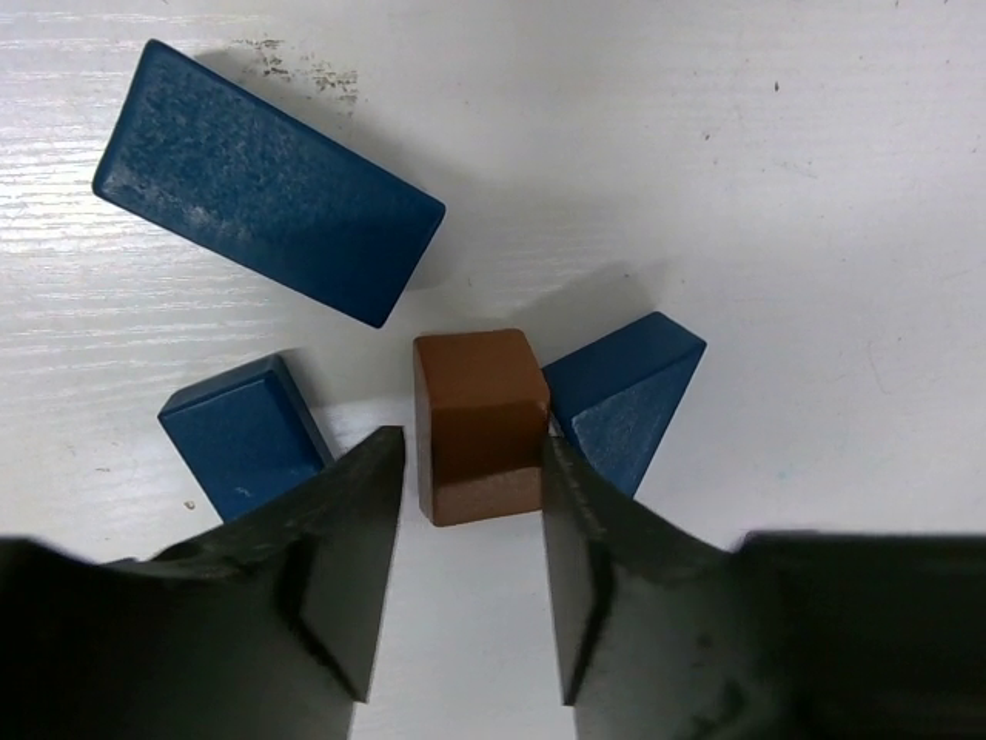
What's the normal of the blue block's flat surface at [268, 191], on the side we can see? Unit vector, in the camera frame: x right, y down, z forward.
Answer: [0.19, 0.36, -0.91]
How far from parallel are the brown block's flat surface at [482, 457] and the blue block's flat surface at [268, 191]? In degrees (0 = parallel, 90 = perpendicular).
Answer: 8°
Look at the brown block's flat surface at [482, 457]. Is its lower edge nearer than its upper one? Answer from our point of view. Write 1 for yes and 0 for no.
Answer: 0
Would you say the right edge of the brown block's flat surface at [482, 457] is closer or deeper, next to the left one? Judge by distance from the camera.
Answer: Deeper
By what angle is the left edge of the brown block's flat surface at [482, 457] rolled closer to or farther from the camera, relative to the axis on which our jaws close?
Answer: Closer by 11°
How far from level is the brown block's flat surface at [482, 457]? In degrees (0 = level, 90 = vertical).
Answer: 8°
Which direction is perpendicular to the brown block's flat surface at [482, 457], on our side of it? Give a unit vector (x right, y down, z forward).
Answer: [0.19, 0.49, -0.85]
